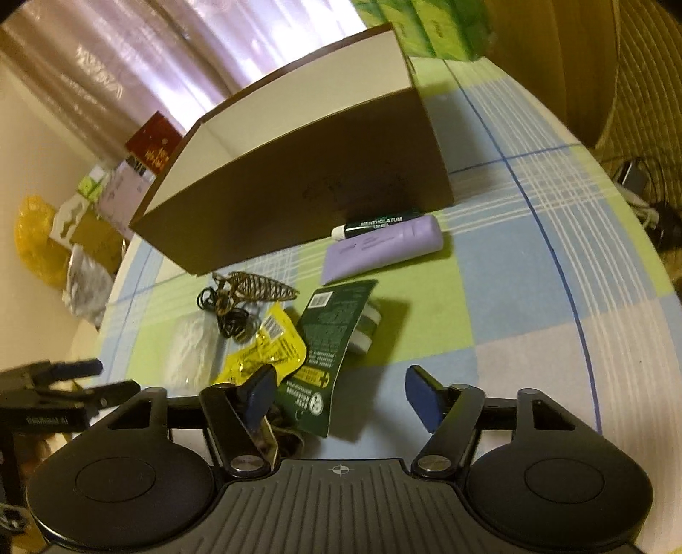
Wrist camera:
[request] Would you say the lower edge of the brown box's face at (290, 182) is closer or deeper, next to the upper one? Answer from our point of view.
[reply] deeper
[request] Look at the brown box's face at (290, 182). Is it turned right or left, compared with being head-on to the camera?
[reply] left
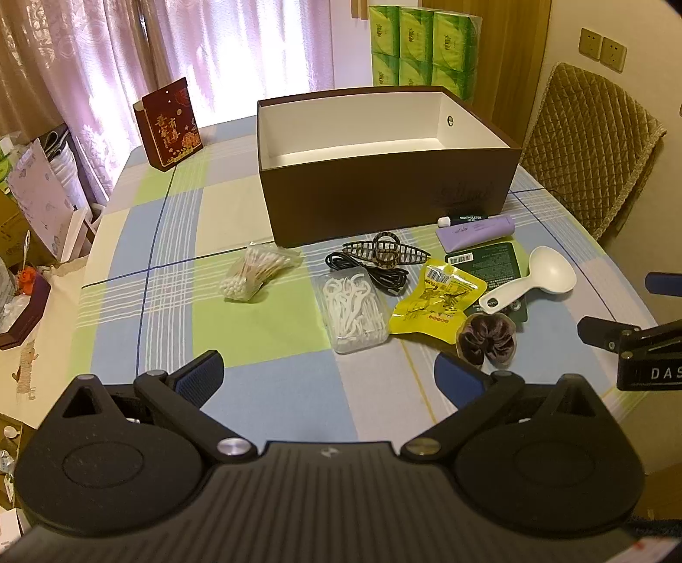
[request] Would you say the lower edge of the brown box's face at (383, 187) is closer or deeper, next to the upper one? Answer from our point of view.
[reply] deeper
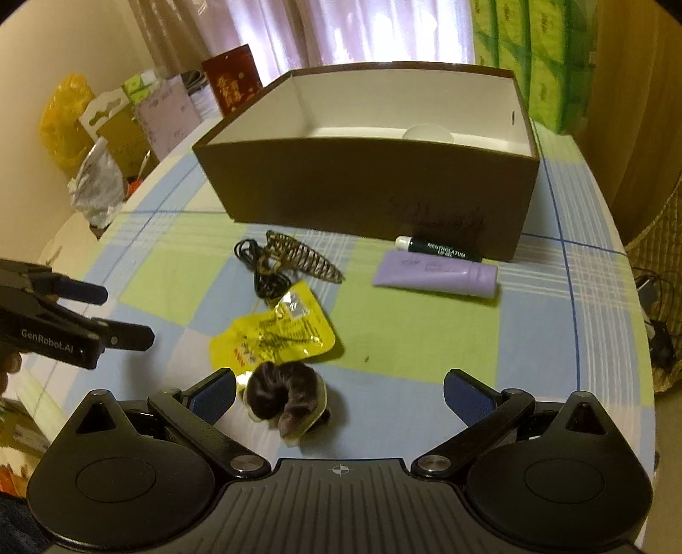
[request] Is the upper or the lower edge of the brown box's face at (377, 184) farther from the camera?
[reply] lower
